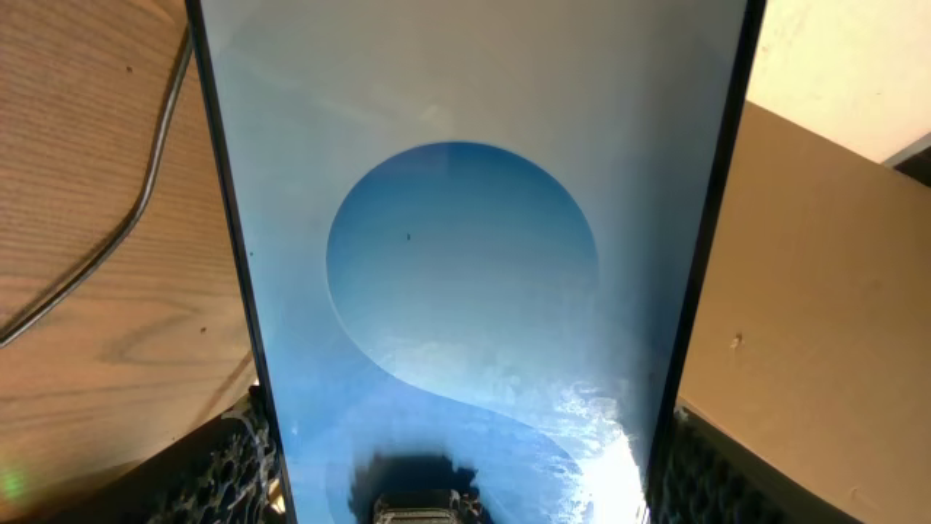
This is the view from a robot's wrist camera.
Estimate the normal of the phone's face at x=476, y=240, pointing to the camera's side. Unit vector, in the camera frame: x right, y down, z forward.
[-0.03, 0.36, -0.93]
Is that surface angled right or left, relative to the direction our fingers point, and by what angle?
left by 1°
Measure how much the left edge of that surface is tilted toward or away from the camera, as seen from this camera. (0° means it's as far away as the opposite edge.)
away by 1°
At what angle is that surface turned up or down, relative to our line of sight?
down by 19°
